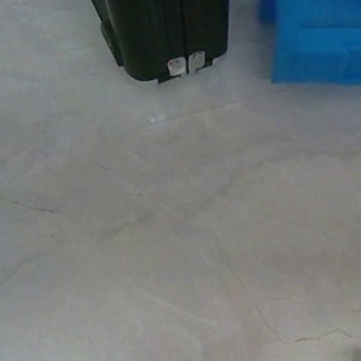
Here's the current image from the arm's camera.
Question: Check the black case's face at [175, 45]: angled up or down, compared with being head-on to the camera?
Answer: Down.

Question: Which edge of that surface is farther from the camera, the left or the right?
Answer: Right.

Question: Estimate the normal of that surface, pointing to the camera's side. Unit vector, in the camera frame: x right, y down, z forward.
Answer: x=0.36, y=0.85, z=-0.39

